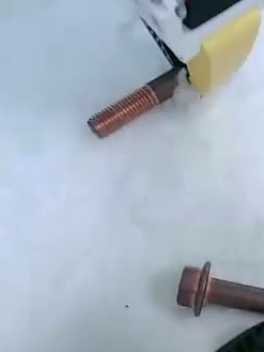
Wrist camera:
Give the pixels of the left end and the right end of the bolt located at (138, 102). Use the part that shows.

(92, 131) and (183, 75)

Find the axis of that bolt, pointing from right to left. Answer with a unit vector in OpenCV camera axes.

x=-0.81, y=0.59, z=-0.02

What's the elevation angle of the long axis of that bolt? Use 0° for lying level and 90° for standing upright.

10 degrees

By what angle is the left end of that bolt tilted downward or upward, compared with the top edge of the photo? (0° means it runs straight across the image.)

32 degrees down

